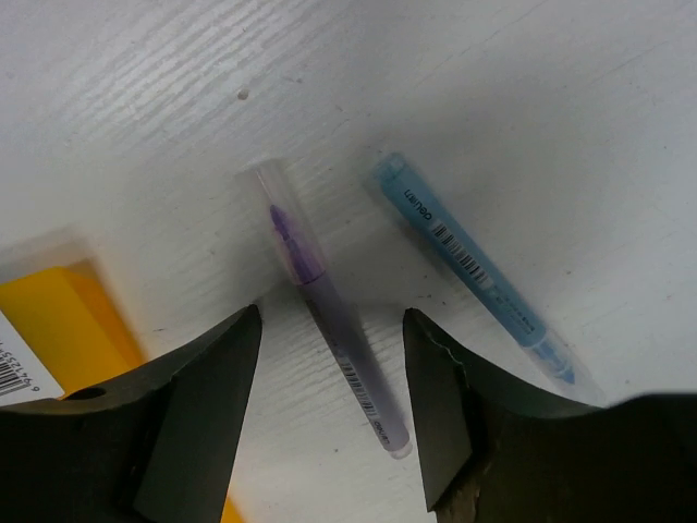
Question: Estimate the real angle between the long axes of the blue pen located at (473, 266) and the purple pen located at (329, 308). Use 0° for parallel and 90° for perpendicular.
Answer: 19 deg

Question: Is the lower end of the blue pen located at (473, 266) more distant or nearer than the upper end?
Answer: more distant

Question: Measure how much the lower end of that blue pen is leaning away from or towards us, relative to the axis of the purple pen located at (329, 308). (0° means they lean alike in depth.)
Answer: away from us by 5 deg

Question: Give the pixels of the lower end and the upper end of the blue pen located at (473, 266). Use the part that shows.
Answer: (574, 383) and (382, 161)

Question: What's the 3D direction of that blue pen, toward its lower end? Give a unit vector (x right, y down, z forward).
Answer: [0.68, 0.67, 0.32]

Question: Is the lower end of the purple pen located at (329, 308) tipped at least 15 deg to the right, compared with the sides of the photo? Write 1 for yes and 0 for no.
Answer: 1

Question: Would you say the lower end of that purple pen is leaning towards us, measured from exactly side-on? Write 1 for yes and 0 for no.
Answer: 0

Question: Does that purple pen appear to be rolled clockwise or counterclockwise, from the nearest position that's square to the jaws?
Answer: counterclockwise

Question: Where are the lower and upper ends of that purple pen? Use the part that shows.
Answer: (404, 456) and (257, 166)

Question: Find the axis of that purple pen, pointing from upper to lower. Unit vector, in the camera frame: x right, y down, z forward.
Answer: [0.40, 0.86, 0.32]

